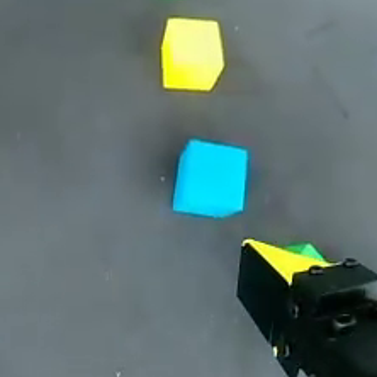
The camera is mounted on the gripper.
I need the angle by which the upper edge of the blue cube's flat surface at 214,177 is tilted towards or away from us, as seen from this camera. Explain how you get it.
Normal (right, down, forward): x=0.19, y=-0.19, z=-0.96
Result: 13° away
